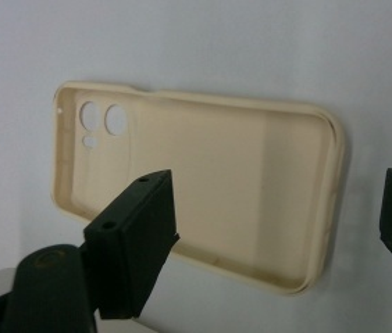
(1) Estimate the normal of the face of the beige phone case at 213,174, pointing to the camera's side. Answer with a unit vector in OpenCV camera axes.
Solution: [-0.58, 0.08, -0.81]
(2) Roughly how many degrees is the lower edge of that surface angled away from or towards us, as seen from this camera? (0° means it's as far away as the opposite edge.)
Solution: Away from us by 7°
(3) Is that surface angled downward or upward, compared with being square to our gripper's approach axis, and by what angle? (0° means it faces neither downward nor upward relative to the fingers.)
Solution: Upward by 12°
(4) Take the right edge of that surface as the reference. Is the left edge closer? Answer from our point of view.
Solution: No
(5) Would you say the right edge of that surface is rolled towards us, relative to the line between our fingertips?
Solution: Yes
